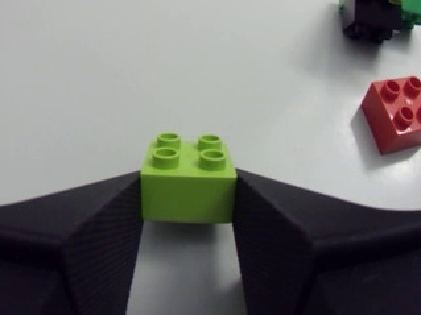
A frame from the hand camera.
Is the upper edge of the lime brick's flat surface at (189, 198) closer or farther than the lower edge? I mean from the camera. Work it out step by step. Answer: Normal (right, down, forward): x=0.03, y=0.35, z=-0.93
Result: Closer
